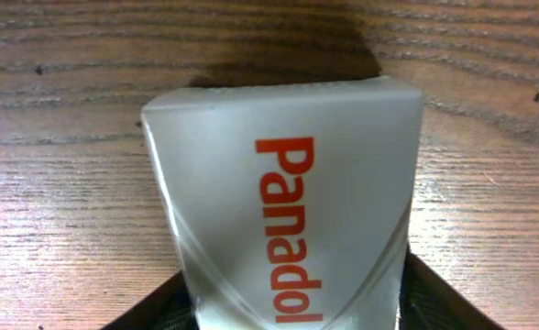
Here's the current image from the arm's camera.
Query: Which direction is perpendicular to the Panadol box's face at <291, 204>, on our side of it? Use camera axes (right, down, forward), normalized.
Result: [-0.05, 0.34, -0.94]
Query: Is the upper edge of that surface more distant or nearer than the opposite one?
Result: Nearer.
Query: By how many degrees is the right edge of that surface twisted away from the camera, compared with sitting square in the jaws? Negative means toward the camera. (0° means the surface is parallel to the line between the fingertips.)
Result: 2
